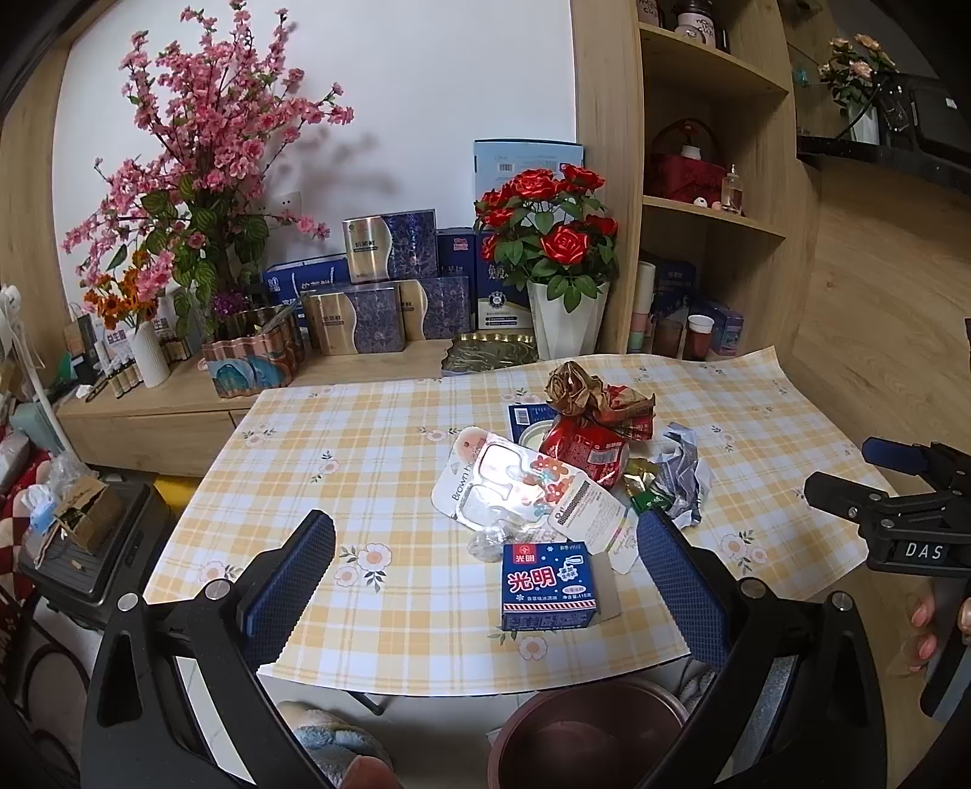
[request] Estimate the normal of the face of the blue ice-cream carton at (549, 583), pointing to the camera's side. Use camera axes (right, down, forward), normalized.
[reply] [-0.01, -0.86, -0.51]
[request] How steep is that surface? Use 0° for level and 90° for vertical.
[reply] 1 degree
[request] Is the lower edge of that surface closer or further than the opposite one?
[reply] closer
